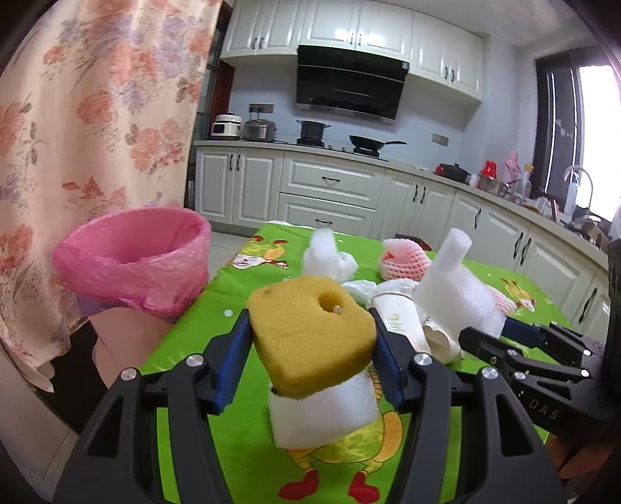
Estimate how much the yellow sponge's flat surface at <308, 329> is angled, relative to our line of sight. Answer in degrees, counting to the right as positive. 0
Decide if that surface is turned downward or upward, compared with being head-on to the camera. Up
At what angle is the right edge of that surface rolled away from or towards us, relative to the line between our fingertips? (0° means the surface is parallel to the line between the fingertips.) Towards by 1°
